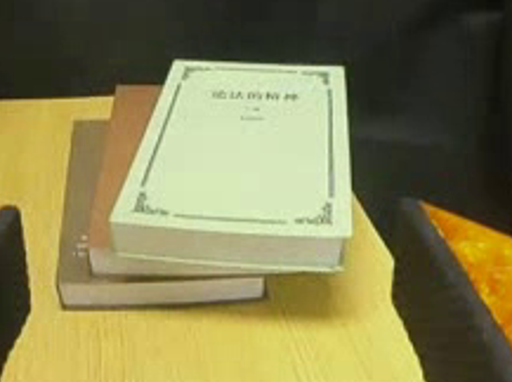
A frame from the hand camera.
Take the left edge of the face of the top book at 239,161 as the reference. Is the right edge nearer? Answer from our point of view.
Yes
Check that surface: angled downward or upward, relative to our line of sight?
Upward
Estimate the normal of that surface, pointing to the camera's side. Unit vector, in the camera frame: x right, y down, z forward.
x=-0.10, y=-0.69, z=-0.72
